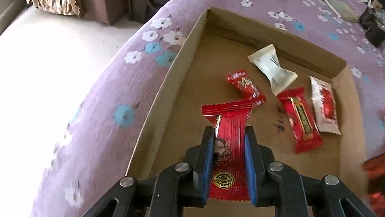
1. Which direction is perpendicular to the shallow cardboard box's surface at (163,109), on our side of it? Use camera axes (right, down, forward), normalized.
[0.95, 0.21, -0.24]
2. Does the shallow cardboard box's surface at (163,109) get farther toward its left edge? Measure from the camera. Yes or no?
No.
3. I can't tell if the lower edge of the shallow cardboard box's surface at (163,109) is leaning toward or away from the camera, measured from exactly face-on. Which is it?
Away from the camera.
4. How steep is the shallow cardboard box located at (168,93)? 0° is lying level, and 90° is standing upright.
1 deg.
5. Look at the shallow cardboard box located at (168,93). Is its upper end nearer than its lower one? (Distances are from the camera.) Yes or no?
No.
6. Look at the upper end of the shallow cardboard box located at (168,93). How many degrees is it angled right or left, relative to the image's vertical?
Right by 23 deg.
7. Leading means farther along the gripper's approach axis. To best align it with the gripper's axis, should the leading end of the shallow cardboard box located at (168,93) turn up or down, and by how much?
Turn it down by 40 deg.
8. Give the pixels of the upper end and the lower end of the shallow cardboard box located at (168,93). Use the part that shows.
(208,10) and (137,178)
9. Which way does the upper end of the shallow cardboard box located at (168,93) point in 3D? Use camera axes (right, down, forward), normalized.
[0.30, -0.87, 0.39]
